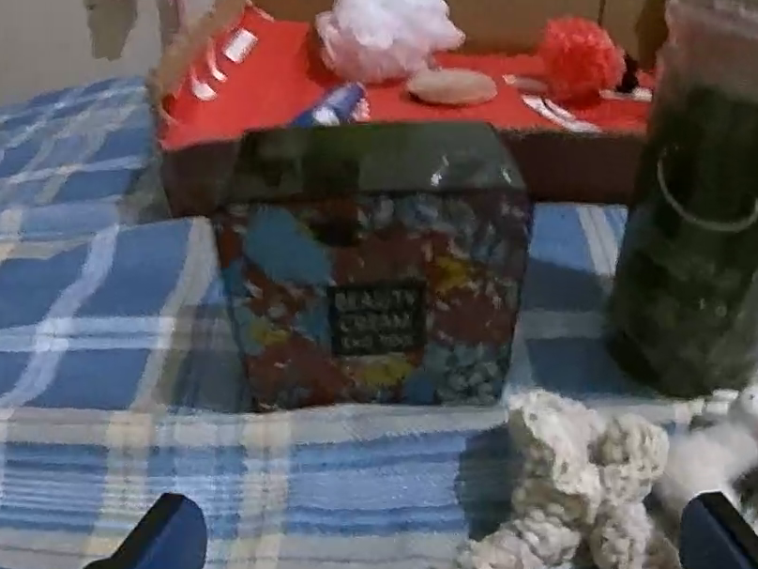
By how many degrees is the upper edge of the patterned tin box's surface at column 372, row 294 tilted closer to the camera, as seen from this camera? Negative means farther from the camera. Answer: 37
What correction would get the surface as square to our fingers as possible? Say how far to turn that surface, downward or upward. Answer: turn it upward by 26 degrees
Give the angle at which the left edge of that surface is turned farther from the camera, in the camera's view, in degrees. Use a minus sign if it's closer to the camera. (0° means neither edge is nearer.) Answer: -4
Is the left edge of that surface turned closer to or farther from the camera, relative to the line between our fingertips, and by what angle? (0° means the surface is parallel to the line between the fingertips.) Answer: closer to the camera by 8 degrees
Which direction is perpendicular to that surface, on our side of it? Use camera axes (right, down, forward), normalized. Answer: (0.06, 0.59, -0.81)
